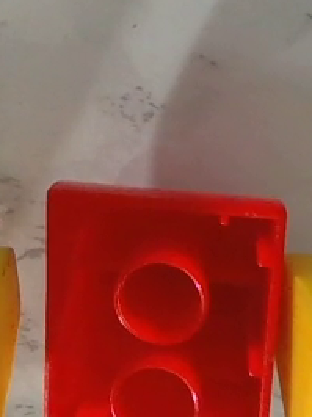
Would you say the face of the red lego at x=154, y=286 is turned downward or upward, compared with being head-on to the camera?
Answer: Downward.
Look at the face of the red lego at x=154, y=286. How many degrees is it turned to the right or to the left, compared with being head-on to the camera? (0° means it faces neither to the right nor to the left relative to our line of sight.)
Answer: 7° to the left.
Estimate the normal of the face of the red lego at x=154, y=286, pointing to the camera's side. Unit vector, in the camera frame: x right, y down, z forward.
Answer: x=-0.10, y=0.39, z=-0.92
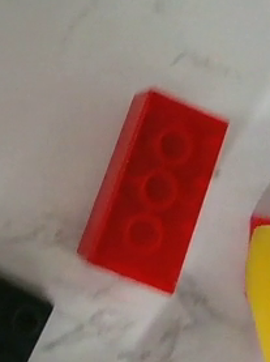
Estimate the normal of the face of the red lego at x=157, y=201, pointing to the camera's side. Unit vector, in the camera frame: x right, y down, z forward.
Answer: x=0.30, y=0.01, z=-0.95
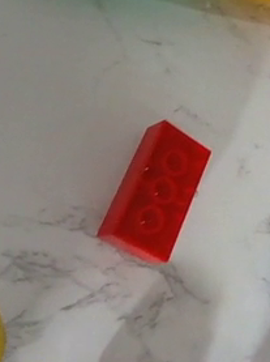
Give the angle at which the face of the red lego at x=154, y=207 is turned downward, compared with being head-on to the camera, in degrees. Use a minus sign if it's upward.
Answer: -8
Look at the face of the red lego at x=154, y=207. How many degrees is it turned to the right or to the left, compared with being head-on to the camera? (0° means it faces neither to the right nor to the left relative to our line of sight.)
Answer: 29° to the right.
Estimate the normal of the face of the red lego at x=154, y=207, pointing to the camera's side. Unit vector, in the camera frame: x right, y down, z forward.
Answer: x=0.44, y=-0.16, z=-0.88
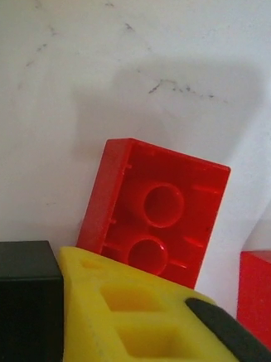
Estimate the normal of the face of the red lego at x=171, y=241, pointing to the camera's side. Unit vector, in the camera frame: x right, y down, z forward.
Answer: x=0.41, y=0.15, z=-0.90
